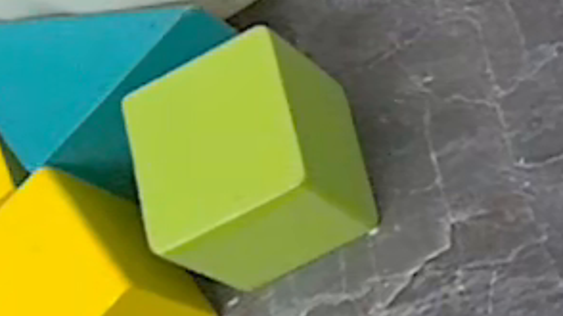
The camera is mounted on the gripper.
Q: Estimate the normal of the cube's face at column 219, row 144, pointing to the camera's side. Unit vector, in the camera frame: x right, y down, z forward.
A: [-0.45, -0.28, -0.85]
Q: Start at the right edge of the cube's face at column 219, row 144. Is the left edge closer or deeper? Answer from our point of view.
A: deeper
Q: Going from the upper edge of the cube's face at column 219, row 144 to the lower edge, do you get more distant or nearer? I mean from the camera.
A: nearer
